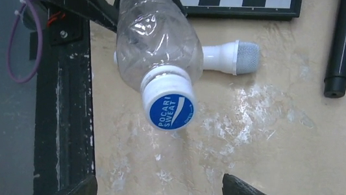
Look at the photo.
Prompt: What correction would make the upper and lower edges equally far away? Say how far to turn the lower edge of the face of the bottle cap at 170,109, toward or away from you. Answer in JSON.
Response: {"turn": "toward", "degrees": 31}

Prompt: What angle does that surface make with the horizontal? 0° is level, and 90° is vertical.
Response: 56°.

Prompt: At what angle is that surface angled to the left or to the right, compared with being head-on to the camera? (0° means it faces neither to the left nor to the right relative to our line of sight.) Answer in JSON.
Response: {"direction": "right", "degrees": 7}

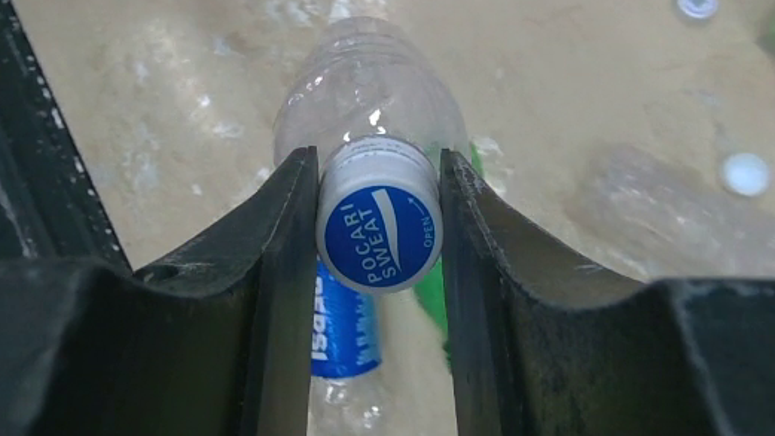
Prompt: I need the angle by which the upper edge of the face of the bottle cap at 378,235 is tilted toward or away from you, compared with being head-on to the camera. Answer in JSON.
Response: {"direction": "toward", "degrees": 25}

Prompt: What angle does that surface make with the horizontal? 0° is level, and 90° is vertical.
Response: 23°.

